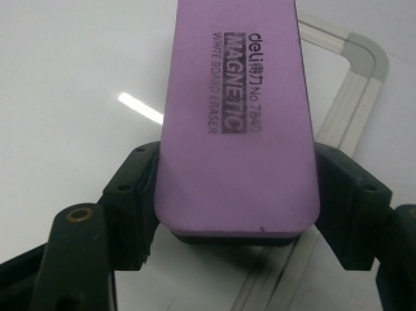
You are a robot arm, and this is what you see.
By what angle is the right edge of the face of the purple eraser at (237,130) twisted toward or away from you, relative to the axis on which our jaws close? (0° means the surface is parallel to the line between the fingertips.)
Toward by 4°.

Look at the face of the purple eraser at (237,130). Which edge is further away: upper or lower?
Upper.

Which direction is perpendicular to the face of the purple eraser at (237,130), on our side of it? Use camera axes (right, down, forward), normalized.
[-0.07, -0.37, -0.93]

